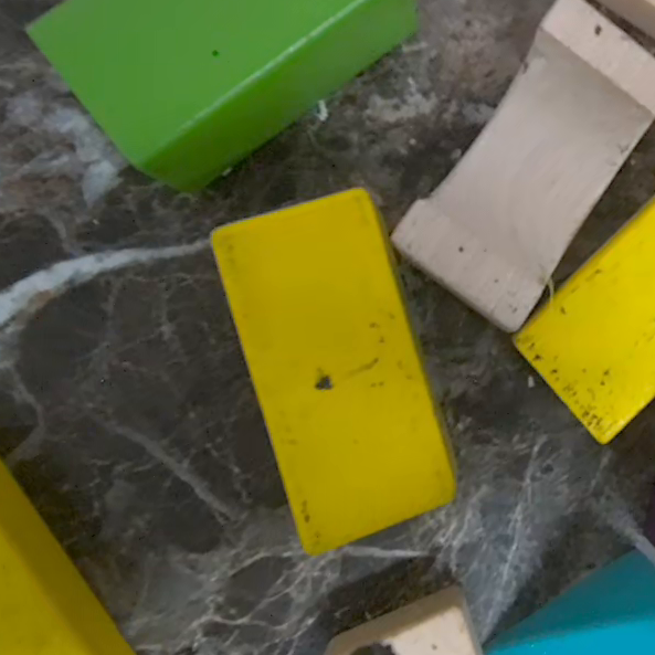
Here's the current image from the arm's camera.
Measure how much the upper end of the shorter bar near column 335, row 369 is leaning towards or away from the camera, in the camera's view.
Away from the camera by 1 degree.
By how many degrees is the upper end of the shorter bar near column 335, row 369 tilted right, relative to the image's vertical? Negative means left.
-16
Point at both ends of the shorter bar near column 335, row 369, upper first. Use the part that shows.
column 287, row 205 and column 383, row 532
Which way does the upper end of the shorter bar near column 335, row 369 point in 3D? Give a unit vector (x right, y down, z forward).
x=-0.29, y=-0.95, z=0.07
